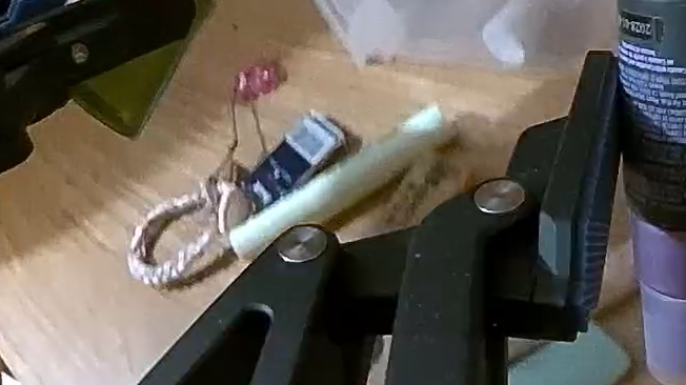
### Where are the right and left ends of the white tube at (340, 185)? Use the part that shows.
(449, 119) and (231, 248)

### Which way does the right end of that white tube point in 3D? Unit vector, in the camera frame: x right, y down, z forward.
(0.84, -0.52, -0.15)

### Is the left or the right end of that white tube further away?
the left end

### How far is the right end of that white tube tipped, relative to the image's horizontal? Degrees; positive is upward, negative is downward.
31

